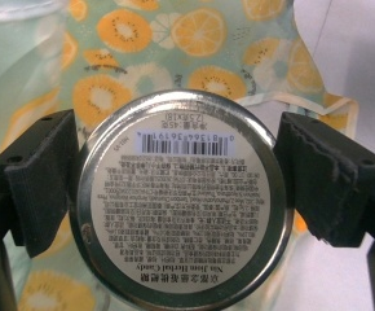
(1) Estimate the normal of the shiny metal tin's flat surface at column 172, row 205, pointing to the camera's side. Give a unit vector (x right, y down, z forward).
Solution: (0.16, -0.08, -0.98)
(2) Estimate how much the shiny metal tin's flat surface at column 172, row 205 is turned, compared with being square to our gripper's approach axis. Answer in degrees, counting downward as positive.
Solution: -22
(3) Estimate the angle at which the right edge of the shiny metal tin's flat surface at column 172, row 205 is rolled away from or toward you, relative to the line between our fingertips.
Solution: 3 degrees away
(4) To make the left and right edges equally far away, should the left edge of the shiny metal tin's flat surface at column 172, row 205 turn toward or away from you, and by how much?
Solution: turn it 6 degrees away from me
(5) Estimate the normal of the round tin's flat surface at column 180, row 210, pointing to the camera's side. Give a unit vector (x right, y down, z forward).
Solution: (0.16, -0.08, -0.98)
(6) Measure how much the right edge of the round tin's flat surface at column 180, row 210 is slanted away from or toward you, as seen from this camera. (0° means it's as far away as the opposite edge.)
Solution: 8 degrees away
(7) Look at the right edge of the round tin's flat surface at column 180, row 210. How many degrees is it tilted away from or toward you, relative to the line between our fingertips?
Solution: 3 degrees away
